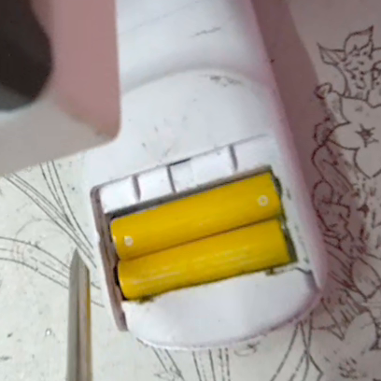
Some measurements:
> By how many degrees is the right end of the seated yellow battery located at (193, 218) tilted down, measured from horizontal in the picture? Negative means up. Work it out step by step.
Ends: right (278, 190); left (111, 244)
Result: -18
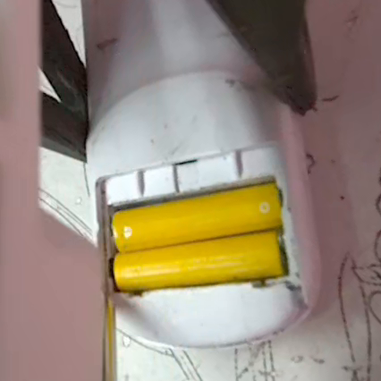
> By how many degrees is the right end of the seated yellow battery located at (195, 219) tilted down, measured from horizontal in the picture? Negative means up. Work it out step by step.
Ends: right (282, 204); left (112, 233)
Result: -10
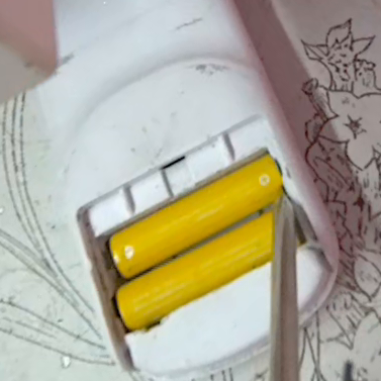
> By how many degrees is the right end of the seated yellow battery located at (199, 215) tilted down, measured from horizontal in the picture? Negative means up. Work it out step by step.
Ends: right (281, 173); left (113, 260)
Result: -27
